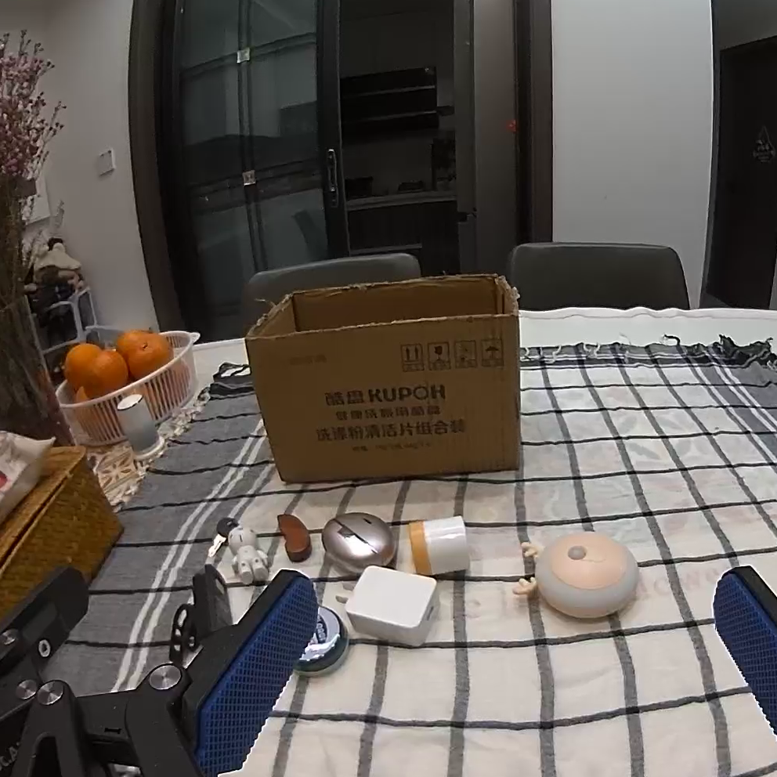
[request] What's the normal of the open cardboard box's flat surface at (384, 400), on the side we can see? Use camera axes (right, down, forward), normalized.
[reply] [-0.13, 0.45, -0.88]
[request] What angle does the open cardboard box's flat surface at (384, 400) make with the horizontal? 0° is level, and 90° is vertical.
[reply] 89°
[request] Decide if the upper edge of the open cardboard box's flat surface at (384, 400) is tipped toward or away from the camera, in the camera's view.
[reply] toward
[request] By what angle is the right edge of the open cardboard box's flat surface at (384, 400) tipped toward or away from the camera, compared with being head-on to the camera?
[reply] toward by 9°
